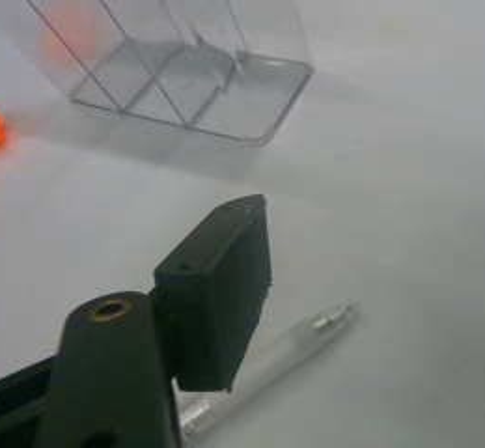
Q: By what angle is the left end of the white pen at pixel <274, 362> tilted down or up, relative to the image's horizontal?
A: 37 deg down.
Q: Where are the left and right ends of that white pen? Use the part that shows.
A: <179, 432> and <355, 302>
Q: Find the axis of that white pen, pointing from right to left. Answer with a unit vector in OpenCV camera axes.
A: x=-0.82, y=0.57, z=0.06
